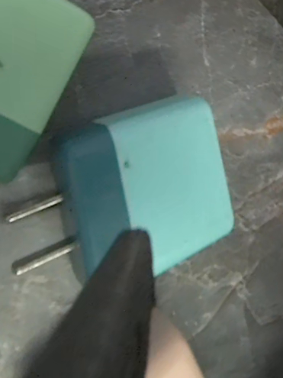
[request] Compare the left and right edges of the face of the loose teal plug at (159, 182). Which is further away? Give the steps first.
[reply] Normal (right, down, forward): (0.36, 0.17, -0.92)
Result: right
